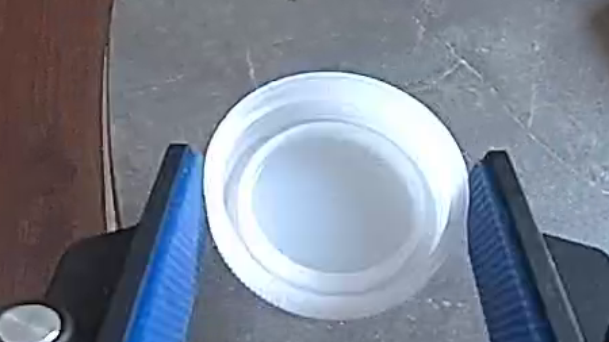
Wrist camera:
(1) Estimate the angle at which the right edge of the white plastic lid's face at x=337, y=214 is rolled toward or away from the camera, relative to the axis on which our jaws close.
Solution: away from the camera by 3 degrees
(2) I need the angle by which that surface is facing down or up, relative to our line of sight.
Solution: up by 11 degrees
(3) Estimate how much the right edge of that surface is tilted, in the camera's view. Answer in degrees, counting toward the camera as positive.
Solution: -4
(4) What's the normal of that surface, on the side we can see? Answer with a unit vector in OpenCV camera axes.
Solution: (0.03, -0.24, -0.97)
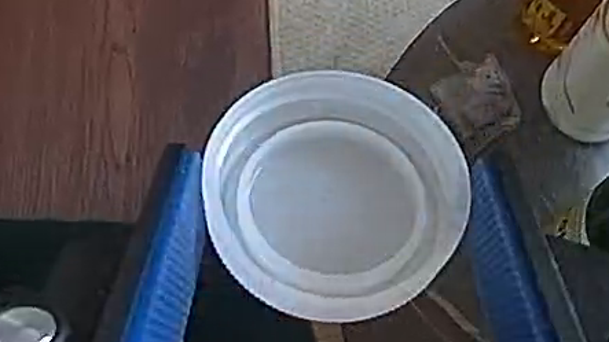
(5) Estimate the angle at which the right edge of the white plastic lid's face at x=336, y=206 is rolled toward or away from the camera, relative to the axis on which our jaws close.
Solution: away from the camera by 1 degree
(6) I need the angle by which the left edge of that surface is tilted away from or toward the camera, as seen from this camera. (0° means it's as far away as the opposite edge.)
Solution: toward the camera by 2 degrees
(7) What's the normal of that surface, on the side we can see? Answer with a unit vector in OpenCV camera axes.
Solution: (0.00, -0.37, -0.93)
